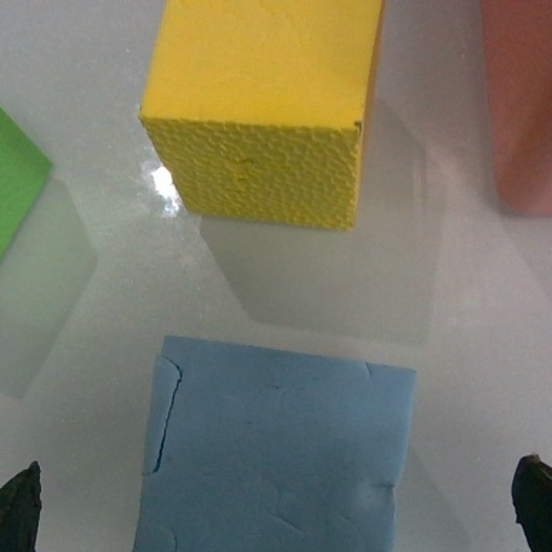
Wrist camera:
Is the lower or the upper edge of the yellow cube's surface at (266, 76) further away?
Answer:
Upper.
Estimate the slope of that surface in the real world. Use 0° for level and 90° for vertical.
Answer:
0°.
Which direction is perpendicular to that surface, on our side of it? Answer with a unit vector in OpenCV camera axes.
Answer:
(-0.08, -0.32, -0.94)
